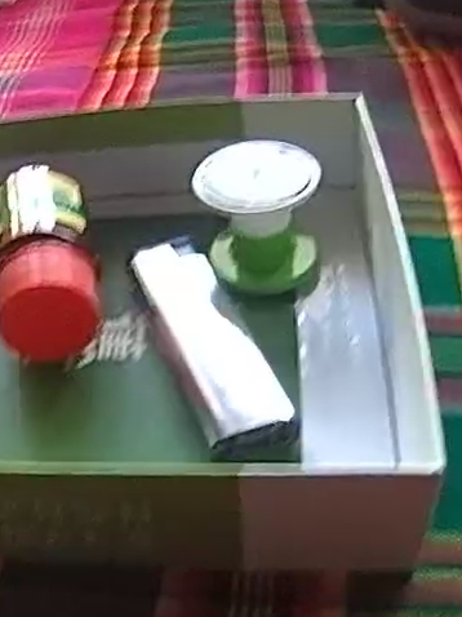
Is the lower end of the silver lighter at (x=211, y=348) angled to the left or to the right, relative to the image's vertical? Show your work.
Ends: lower (x=267, y=455); upper (x=152, y=242)
Result: To the right
